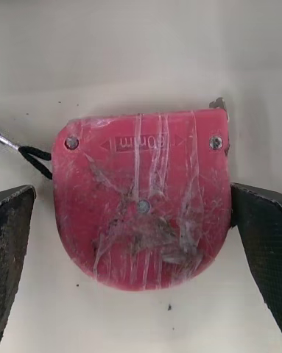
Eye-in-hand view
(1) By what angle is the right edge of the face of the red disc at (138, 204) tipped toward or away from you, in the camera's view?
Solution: Away by 6 degrees.
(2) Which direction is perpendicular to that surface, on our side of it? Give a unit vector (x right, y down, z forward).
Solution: (0.11, -0.02, -0.99)
